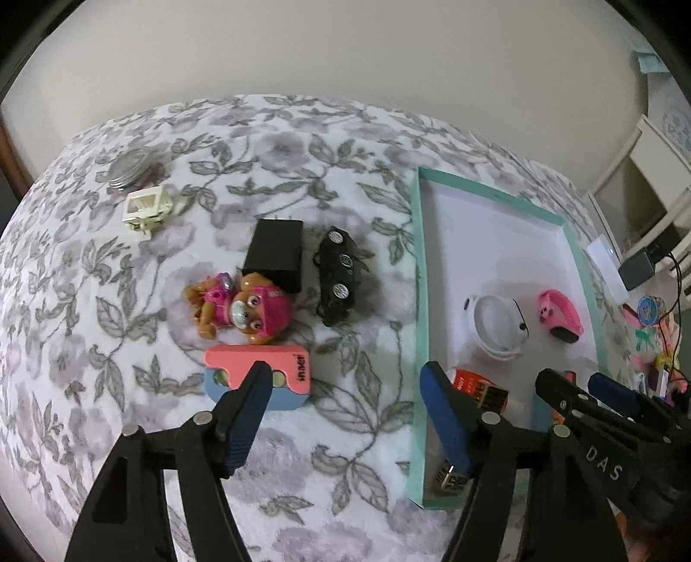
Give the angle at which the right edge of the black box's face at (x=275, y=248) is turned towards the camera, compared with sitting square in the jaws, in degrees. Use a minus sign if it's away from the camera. -4
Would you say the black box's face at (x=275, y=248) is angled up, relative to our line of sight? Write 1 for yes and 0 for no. 1
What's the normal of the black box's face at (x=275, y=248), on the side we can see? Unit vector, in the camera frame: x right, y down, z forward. x=0.10, y=-0.57, z=-0.82
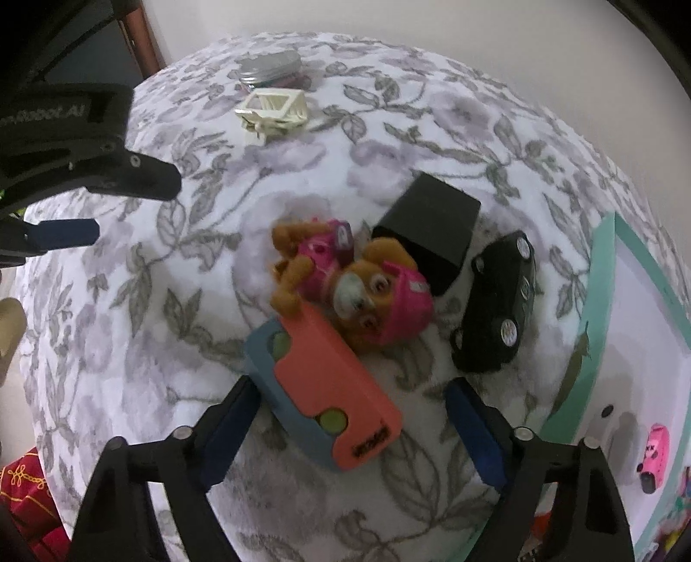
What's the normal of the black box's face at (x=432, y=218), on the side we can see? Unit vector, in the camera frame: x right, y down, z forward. x=0.01, y=-0.48, z=-0.88
